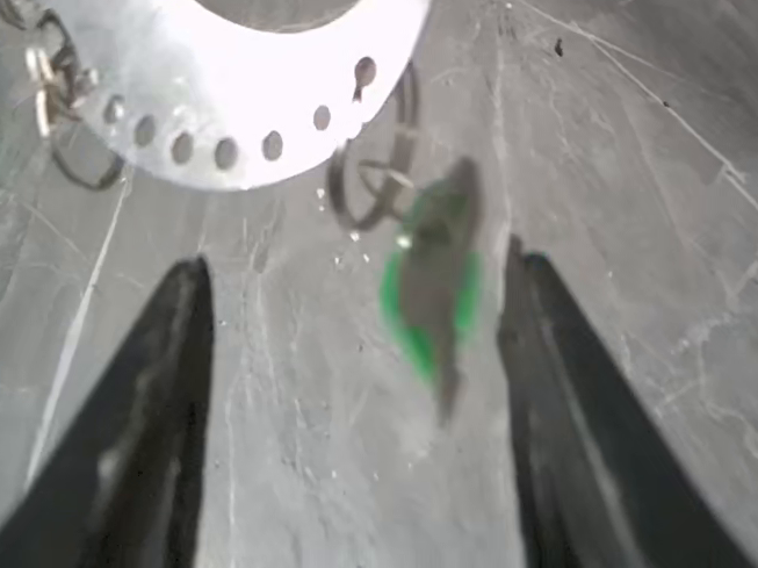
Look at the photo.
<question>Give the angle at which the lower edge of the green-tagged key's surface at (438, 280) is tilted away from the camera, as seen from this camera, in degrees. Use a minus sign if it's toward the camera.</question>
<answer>-20</answer>
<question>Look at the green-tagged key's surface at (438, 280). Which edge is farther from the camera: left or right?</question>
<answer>Left</answer>
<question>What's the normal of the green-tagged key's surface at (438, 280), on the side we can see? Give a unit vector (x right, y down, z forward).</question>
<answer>(-0.29, -0.34, -0.90)</answer>
